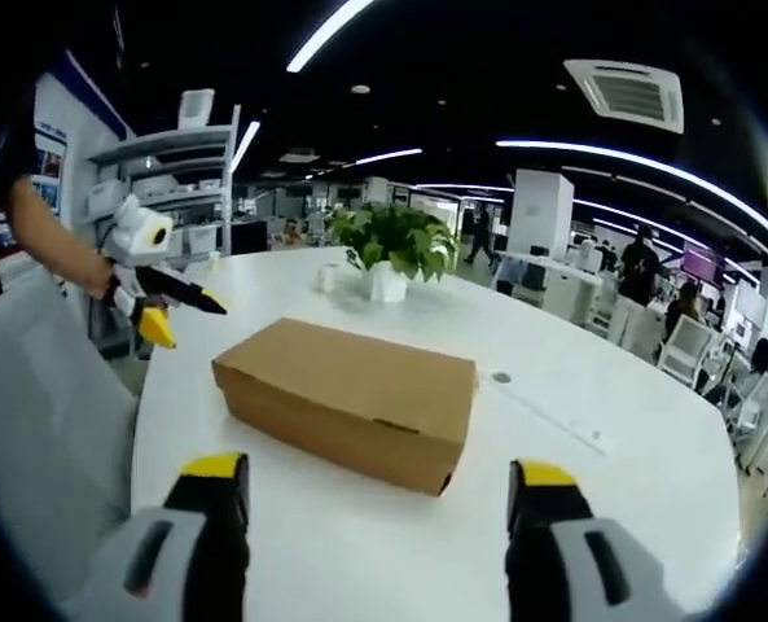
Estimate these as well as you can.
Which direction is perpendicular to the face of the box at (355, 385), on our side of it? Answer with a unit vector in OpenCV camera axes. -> [0.08, -0.94, -0.34]
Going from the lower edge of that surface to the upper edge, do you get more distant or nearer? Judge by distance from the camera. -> more distant
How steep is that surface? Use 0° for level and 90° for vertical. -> 0°
